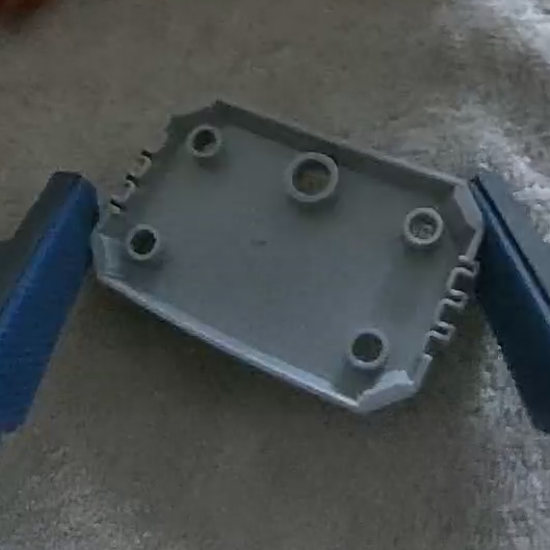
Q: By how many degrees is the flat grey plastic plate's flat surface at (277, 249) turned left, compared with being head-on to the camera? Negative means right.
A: 7
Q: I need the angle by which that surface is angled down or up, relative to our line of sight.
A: up by 14 deg
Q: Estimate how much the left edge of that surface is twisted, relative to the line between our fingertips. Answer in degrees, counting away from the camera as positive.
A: 7
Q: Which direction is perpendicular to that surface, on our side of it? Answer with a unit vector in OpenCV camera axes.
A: (-0.12, -0.21, -0.97)
